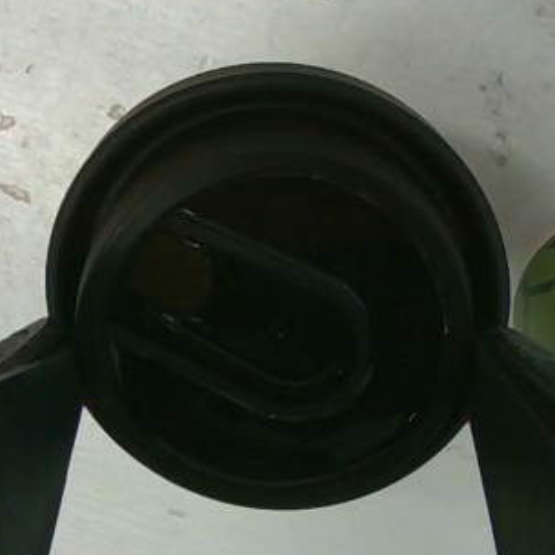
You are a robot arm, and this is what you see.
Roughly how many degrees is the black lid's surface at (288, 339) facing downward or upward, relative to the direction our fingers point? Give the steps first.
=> Normal (right, down, forward): [-0.05, 0.32, -0.95]
Fingers: [0.01, -0.80, 0.60]
Result: up by 34 degrees
